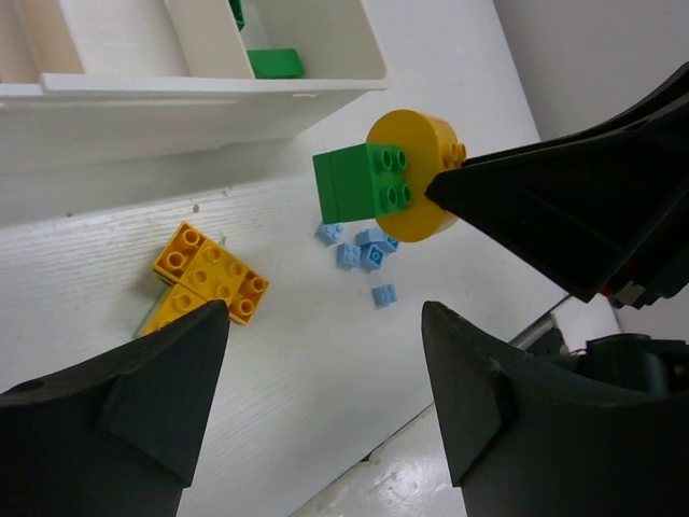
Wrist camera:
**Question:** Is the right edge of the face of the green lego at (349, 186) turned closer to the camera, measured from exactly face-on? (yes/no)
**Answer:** yes

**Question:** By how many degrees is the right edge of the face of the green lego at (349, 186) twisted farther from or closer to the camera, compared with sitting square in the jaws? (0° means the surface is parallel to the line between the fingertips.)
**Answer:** closer by 32 degrees

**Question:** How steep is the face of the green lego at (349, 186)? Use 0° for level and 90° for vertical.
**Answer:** 76 degrees

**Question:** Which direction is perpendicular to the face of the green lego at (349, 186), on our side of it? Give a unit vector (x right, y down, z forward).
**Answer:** x=-0.53, y=0.18, z=-0.83

